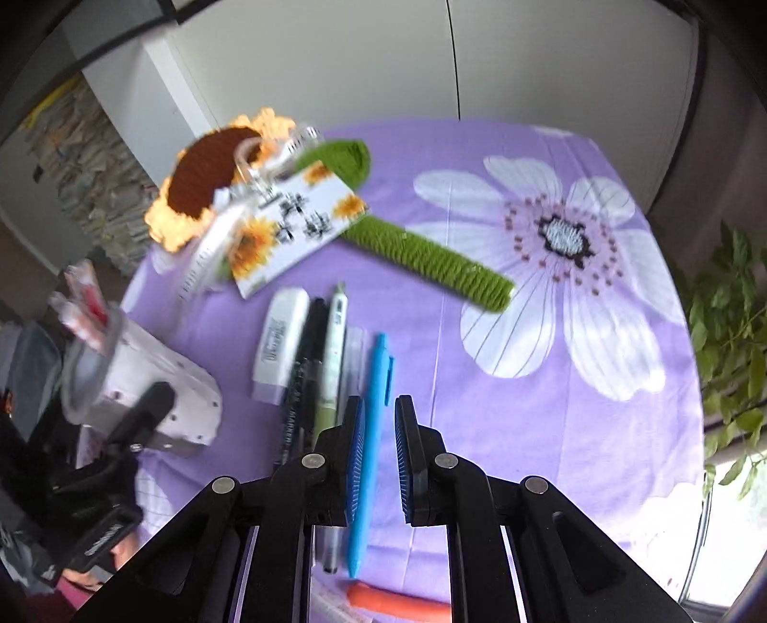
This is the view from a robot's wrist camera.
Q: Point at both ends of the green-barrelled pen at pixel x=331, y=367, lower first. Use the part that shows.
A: x=324, y=448 and x=341, y=285
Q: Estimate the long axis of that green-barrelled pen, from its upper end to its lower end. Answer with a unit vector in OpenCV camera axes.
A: x=-0.04, y=0.88, z=-0.48
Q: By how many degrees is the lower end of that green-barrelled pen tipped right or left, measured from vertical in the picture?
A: Left by 6 degrees
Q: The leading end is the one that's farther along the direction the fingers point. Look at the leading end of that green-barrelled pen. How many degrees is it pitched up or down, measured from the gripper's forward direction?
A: Up by 50 degrees
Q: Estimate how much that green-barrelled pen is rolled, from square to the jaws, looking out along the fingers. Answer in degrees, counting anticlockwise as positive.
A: -3
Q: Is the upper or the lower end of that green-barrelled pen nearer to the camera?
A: Lower
